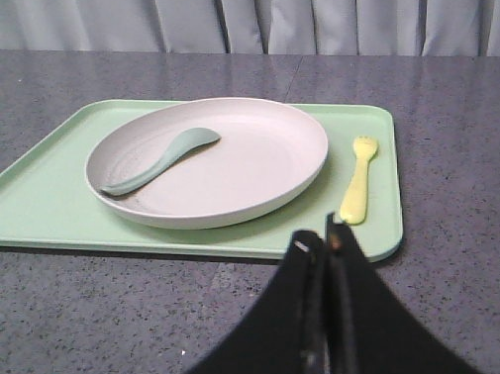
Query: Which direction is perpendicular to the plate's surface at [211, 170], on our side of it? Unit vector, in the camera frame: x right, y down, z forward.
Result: [-0.06, -0.81, -0.58]
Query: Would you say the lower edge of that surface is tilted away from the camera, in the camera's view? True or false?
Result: false
